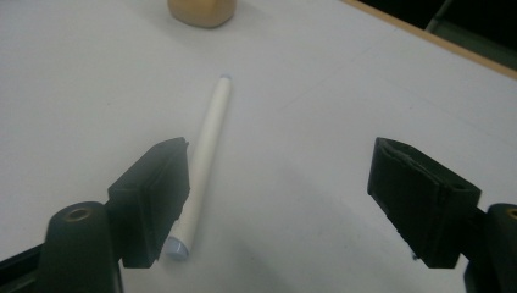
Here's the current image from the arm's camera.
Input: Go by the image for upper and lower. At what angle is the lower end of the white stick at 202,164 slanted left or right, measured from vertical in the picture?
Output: 14° left.
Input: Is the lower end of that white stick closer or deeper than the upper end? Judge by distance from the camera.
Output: Closer.
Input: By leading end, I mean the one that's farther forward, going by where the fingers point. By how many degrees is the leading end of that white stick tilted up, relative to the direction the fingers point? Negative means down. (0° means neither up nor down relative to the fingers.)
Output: 32
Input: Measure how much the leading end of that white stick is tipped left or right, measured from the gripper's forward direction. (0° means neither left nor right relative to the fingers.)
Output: 5° right.
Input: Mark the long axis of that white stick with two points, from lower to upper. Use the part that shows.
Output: 178,259 and 224,75
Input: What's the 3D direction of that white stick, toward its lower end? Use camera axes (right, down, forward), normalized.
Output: [-0.07, 0.77, -0.64]
